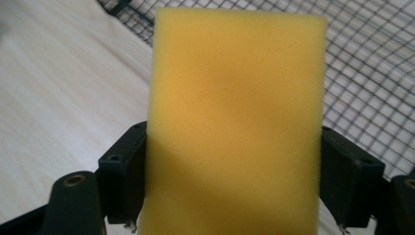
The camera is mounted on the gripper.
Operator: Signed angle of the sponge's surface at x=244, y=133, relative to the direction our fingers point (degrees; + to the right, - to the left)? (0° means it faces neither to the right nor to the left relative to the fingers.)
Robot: -1
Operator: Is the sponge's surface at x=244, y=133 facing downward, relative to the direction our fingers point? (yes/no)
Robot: No
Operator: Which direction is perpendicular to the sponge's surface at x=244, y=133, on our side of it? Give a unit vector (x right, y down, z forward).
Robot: [-0.01, -0.02, -1.00]
